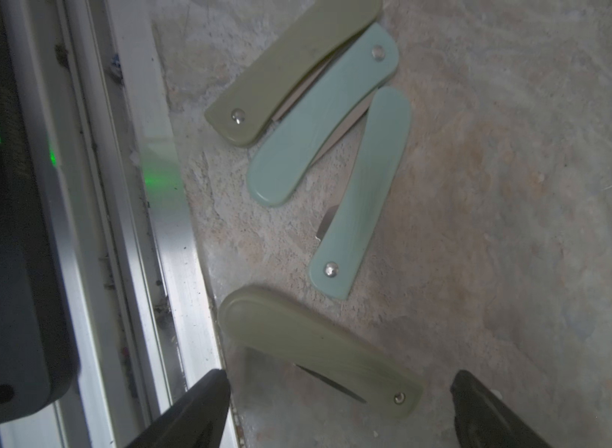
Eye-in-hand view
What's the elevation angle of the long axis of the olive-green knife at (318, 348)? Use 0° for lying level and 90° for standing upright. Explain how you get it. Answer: Ends: right (419, 404); left (225, 296)
Axis, left to right (right, down, forward): (0.86, 0.51, 0.01)
Up: (0.02, -0.10, -0.99)
Result: 3 degrees
